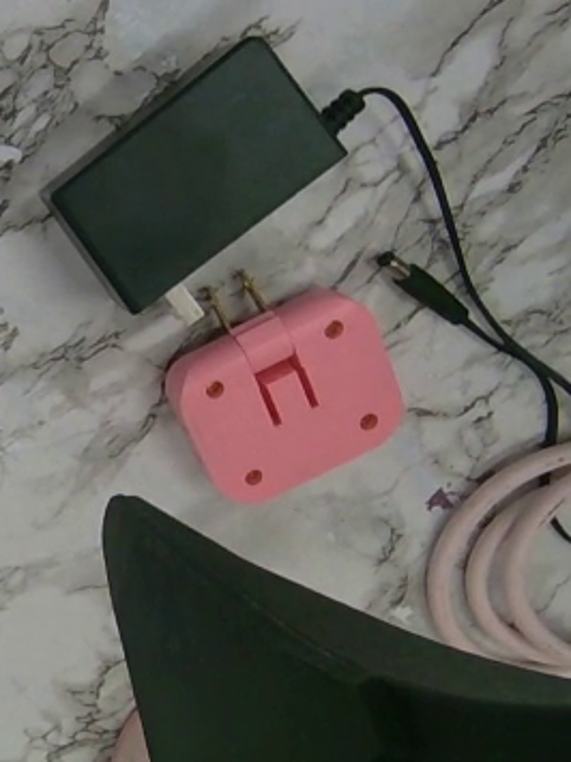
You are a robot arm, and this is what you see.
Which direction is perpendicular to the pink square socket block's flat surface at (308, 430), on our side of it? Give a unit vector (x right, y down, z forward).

[0.41, 0.33, -0.85]

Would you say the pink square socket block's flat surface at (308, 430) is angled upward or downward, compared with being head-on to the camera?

Downward

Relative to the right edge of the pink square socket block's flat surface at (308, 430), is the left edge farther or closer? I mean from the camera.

Closer

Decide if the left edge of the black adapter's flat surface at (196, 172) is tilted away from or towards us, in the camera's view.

Towards us

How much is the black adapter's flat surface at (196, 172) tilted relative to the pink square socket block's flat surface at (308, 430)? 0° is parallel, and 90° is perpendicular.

8°

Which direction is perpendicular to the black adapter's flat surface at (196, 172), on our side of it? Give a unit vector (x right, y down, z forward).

[0.34, 0.24, -0.91]

